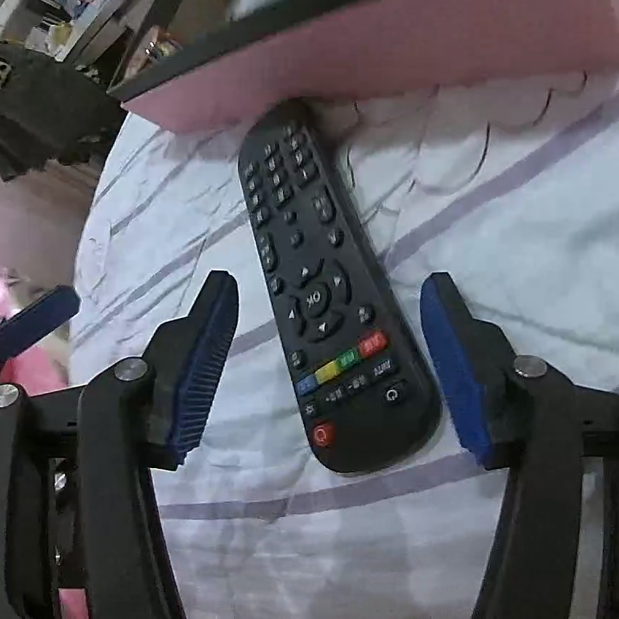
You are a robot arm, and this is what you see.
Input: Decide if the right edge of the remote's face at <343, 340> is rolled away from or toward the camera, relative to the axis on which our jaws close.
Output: Toward the camera.
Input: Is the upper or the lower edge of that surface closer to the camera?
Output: The lower edge.
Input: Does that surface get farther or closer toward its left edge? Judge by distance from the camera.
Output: Farther.
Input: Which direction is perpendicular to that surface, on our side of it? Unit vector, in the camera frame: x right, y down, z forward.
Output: x=-0.66, y=-0.19, z=-0.72
